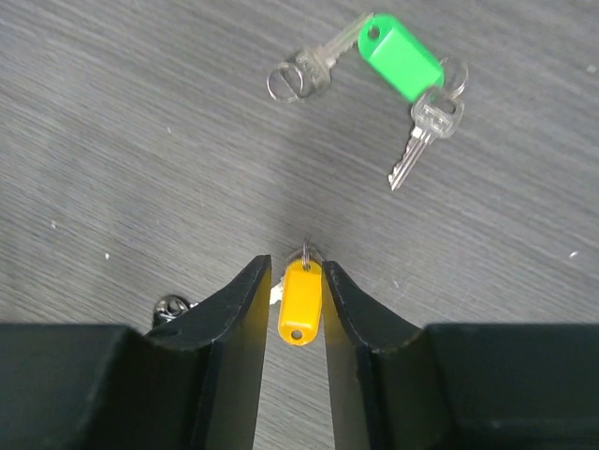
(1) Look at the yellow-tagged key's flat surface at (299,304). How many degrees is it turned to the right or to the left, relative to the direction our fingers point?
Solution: 4° left
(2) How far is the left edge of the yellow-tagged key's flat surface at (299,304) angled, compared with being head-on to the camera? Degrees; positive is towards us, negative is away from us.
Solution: -3
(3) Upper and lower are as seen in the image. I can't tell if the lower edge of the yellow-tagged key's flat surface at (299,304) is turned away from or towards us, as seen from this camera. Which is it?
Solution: away
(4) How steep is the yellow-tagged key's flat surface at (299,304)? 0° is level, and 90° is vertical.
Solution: 2°
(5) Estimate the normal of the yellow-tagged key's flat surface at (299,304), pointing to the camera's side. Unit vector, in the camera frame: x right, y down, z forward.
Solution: [-0.05, 0.17, -0.98]
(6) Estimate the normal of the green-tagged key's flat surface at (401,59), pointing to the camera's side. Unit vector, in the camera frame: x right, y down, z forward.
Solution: [-0.07, 0.27, -0.96]
